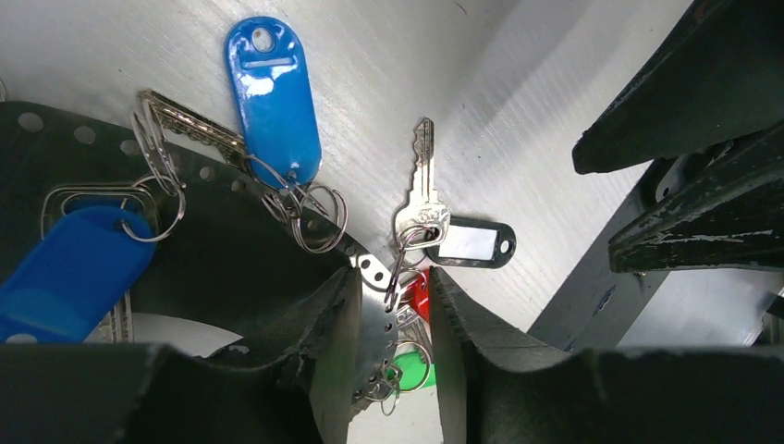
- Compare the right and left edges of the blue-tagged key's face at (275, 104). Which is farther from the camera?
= Right
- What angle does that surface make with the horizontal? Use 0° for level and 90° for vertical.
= 8°
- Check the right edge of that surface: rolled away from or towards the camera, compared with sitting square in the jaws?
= Away
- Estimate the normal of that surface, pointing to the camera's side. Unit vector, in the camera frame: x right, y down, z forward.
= x=0.44, y=0.25, z=-0.86
